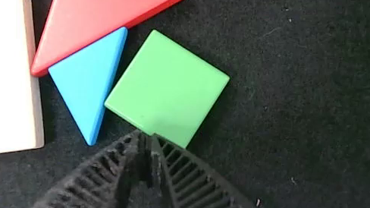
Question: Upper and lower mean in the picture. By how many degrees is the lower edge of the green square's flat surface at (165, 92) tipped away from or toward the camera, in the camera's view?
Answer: Toward the camera by 6°

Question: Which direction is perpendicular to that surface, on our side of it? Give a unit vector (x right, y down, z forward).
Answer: [0.02, -0.07, -1.00]

